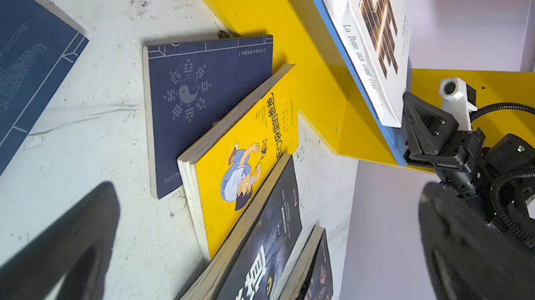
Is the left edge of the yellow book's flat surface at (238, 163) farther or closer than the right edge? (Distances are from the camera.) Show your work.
Normal (right, down, forward): (0.86, 0.32, -0.40)
Result: closer
